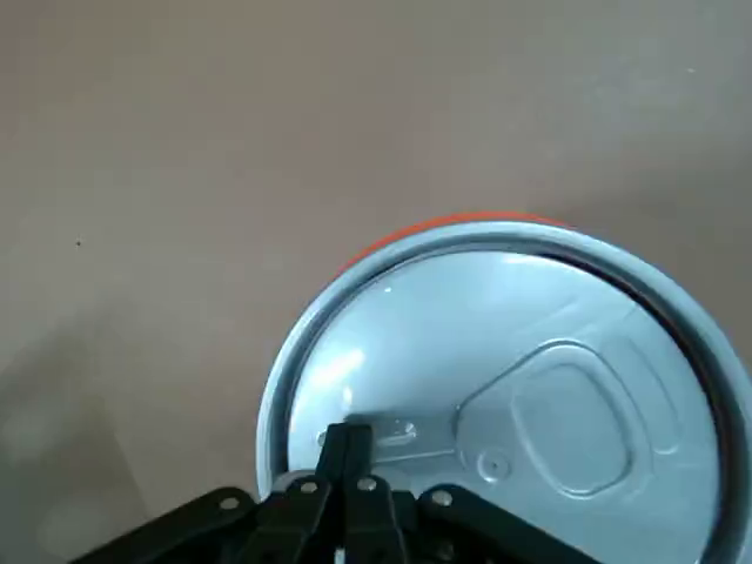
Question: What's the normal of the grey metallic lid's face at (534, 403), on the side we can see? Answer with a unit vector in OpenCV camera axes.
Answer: x=-0.16, y=0.03, z=-0.99

